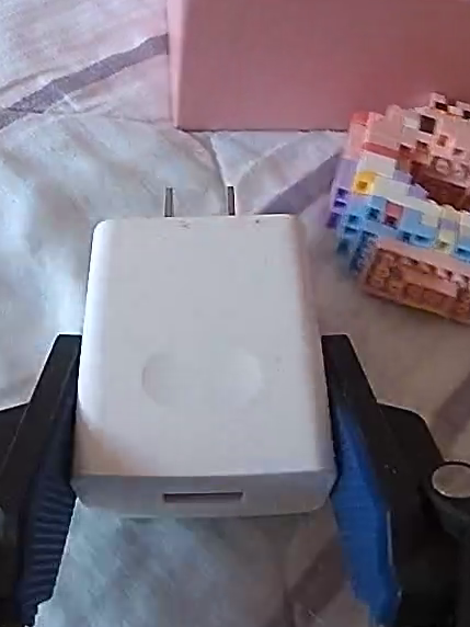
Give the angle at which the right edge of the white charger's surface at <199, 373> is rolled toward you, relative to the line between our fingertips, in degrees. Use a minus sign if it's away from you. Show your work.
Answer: Normal (right, down, forward): [0.01, -0.53, -0.85]
Line between the fingertips: [1.00, 0.00, 0.07]
Result: 3
